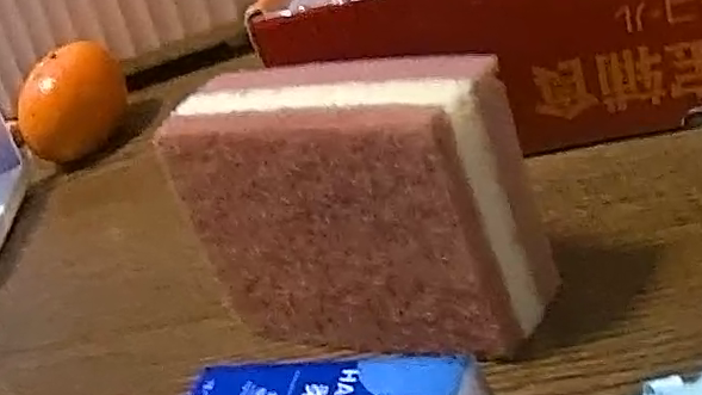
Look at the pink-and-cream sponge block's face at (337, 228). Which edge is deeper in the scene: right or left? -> left
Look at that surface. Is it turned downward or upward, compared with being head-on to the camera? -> down
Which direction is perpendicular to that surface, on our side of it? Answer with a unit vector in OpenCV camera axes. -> x=-0.52, y=0.57, z=-0.63
